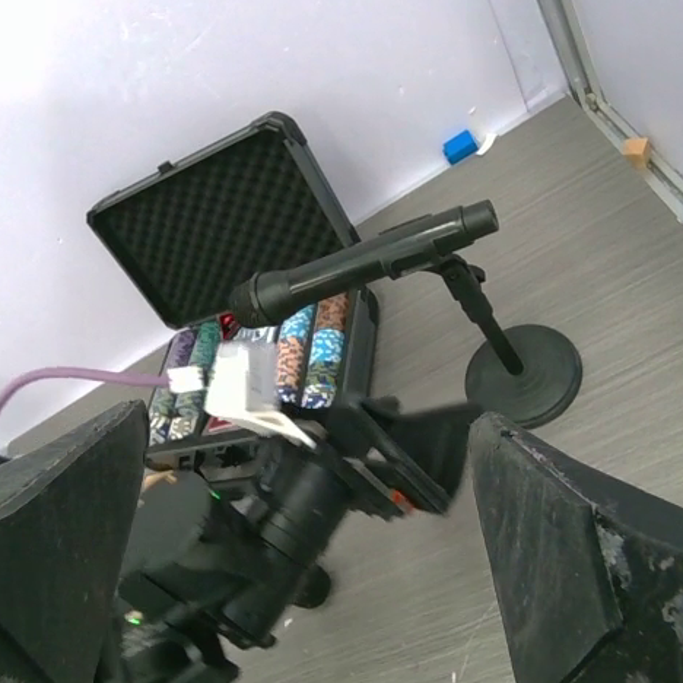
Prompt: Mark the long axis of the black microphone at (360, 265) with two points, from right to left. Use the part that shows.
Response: (496, 215) and (230, 312)

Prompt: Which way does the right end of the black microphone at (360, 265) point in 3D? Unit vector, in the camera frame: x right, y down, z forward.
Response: [0.88, -0.28, -0.38]

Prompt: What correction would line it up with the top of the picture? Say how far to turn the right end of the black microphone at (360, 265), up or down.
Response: turn it 20 degrees down

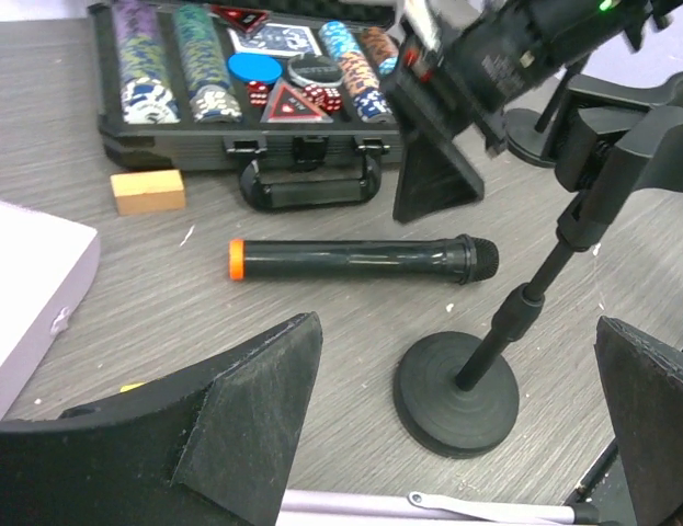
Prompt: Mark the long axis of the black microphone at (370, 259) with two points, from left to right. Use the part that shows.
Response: (229, 259) and (498, 259)

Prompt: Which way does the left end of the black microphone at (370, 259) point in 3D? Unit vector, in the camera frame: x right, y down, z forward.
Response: [-0.99, 0.00, -0.11]

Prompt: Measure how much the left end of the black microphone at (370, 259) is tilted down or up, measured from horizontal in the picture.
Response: 0 degrees

